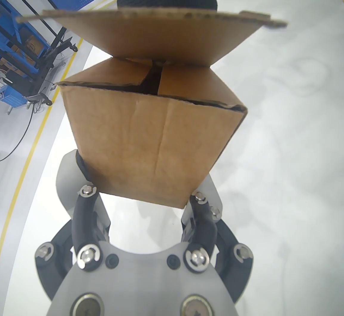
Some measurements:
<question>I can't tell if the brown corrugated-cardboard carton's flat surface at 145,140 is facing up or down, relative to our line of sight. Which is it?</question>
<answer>down</answer>
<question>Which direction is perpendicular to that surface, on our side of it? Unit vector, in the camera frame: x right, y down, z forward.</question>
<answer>x=-0.05, y=0.67, z=-0.74</answer>
